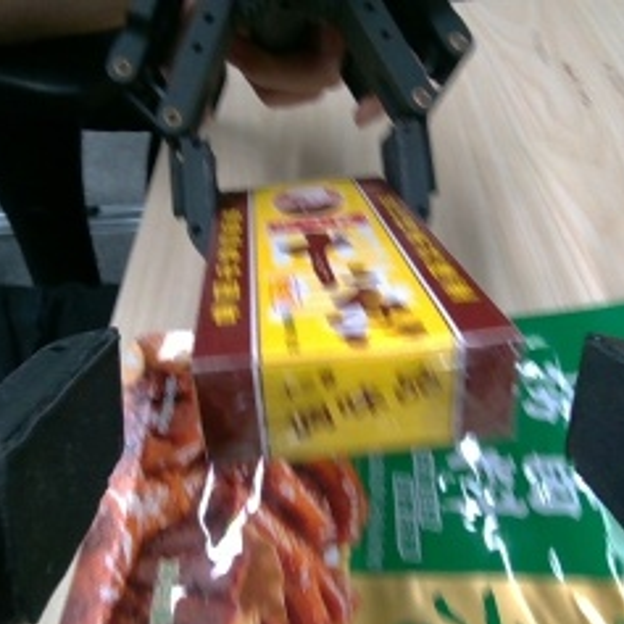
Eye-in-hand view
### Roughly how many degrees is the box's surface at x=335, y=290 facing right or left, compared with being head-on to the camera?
Left by 4°.

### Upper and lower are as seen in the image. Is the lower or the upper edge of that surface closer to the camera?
Lower.

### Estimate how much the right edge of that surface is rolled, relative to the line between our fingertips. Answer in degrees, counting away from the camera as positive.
-5

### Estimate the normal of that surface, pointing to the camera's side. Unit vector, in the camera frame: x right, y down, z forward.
(-0.06, -0.84, -0.54)

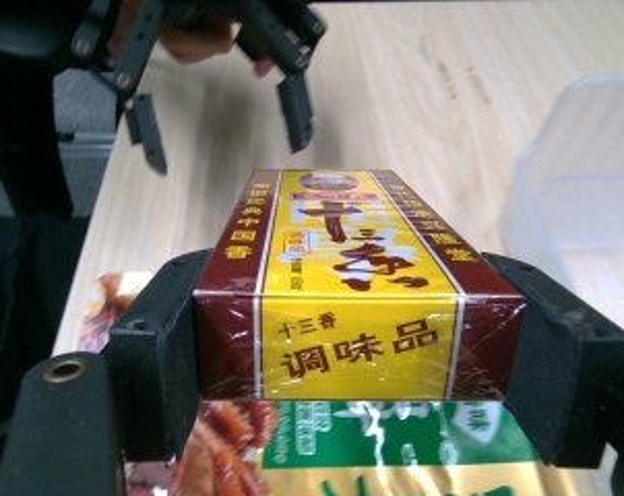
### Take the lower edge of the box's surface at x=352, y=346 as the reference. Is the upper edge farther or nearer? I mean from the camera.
Nearer.

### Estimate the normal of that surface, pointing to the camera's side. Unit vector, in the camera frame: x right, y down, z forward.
(0.04, 0.30, -0.95)

